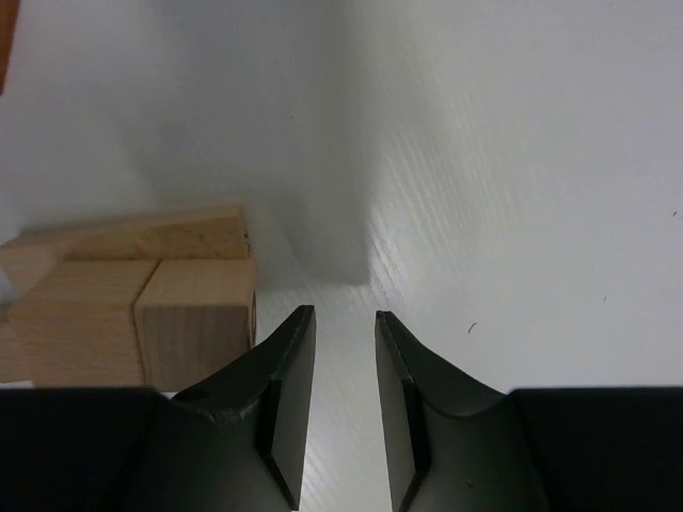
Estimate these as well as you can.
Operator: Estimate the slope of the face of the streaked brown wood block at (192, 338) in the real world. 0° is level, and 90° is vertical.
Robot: 1°
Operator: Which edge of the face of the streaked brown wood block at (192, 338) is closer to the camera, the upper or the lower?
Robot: Upper
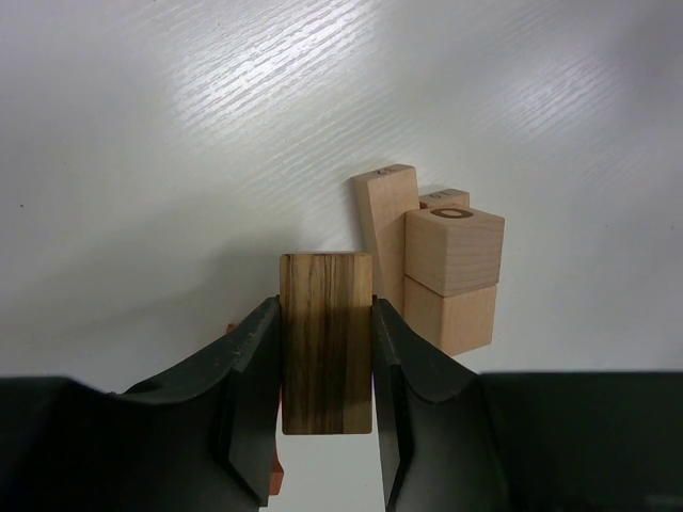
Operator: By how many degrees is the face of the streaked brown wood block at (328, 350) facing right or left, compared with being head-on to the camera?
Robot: Right by 3°
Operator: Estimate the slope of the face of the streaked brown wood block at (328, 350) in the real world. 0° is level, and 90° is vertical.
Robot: 22°
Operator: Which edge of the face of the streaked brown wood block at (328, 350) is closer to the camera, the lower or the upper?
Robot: Upper
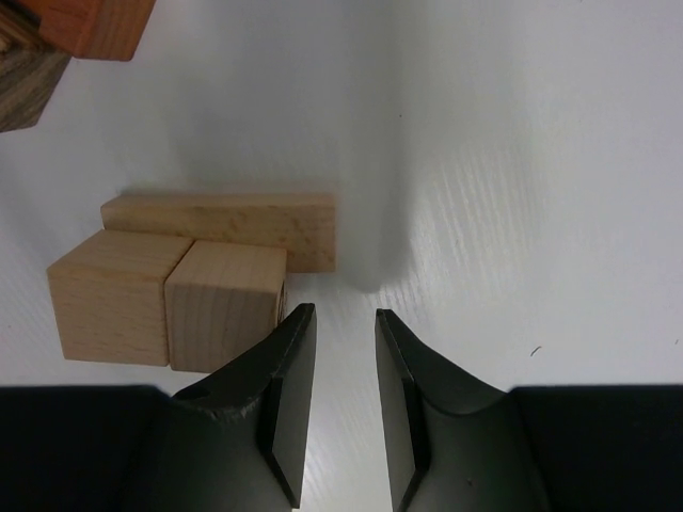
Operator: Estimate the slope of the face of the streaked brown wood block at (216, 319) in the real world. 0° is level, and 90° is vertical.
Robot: 2°
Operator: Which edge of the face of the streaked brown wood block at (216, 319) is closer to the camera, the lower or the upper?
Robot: Upper
